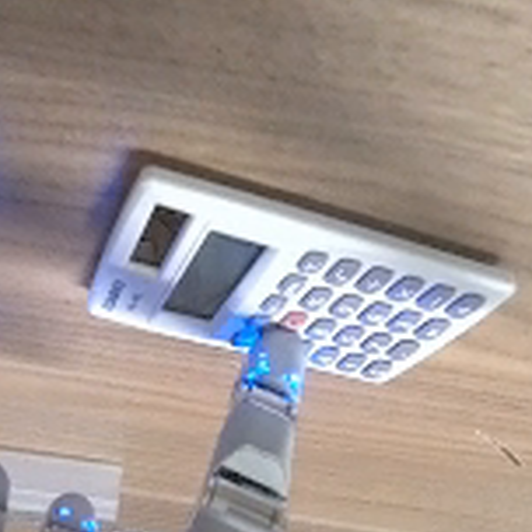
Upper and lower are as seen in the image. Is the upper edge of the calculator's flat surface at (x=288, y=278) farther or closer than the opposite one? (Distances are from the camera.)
Closer
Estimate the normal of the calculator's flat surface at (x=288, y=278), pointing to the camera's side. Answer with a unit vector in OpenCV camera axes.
[-0.02, 0.80, -0.60]
